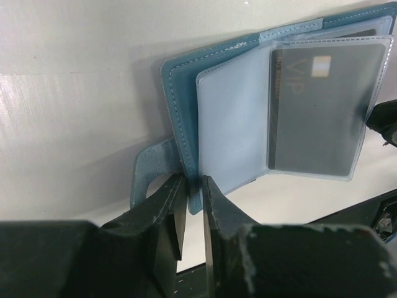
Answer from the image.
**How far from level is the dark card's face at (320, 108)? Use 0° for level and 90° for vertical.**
39 degrees.

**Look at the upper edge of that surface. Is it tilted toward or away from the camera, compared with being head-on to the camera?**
Toward.

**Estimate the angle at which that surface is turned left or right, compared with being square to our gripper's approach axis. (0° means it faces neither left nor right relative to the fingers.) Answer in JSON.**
{"direction": "left", "degrees": 14}

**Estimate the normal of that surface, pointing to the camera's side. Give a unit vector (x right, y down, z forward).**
x=-0.26, y=0.55, z=-0.80

